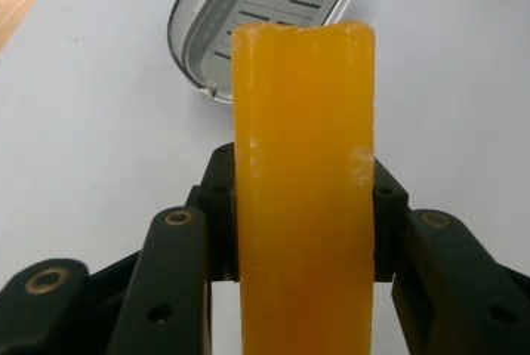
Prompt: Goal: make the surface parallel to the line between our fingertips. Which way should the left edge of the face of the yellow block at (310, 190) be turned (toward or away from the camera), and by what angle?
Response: Turn it away from the camera by 2 deg.

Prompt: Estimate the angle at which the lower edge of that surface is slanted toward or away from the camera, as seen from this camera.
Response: Away by 7 deg.

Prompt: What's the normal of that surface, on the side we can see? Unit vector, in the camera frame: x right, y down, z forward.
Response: [0.03, 0.08, -1.00]

